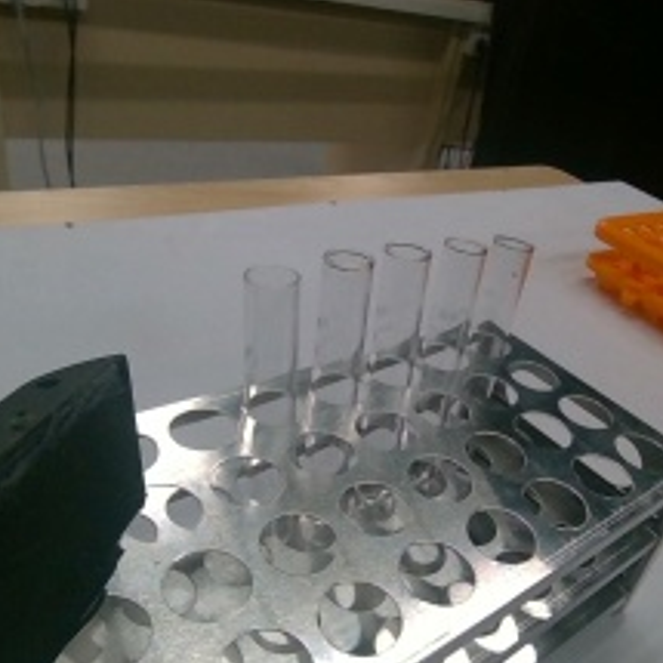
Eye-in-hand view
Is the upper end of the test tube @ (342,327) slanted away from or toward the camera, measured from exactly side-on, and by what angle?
38 degrees toward.
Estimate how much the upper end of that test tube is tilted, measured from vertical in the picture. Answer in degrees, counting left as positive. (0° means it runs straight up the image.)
-7
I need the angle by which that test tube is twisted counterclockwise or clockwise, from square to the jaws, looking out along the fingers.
9 degrees clockwise.
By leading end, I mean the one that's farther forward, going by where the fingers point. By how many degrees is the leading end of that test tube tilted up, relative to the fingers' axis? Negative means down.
-67
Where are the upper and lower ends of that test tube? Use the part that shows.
(351,251) and (333,402)
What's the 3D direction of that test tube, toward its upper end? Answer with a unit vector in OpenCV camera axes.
[0.08, -0.78, -0.61]
